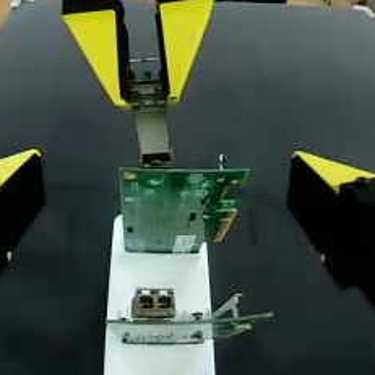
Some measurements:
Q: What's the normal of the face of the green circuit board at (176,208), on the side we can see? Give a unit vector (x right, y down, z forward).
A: (0.04, 0.86, -0.51)
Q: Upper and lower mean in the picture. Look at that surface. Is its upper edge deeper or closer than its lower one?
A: Closer
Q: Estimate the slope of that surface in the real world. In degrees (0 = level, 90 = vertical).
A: 89 degrees
